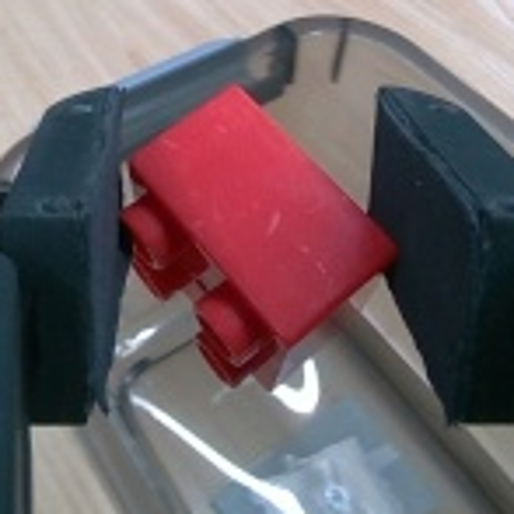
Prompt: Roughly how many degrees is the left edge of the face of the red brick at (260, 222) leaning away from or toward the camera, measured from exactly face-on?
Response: Toward the camera by 9°.

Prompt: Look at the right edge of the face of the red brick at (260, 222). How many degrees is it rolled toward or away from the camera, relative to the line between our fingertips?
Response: Away from the camera by 3°.

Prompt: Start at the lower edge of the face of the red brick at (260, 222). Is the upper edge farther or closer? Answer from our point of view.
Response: Farther.

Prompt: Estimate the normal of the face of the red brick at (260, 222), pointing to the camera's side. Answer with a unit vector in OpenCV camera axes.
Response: x=0.13, y=-0.43, z=-0.89

